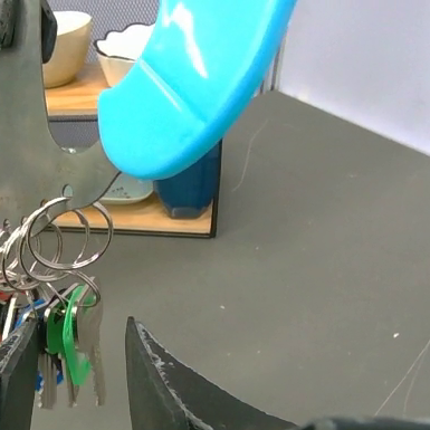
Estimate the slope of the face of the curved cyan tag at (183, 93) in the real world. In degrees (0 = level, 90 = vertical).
60 degrees
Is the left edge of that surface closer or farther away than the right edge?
farther away
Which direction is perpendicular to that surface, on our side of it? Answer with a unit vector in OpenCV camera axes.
[-0.52, -0.03, -0.86]
